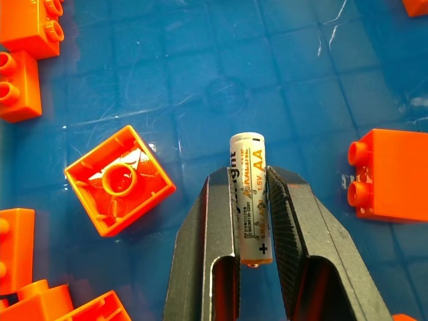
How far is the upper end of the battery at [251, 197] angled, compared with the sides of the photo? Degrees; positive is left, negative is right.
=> 6
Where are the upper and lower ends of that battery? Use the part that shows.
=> [244, 132] and [259, 266]
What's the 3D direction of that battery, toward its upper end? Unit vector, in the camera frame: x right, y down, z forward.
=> (-0.08, -0.98, 0.20)
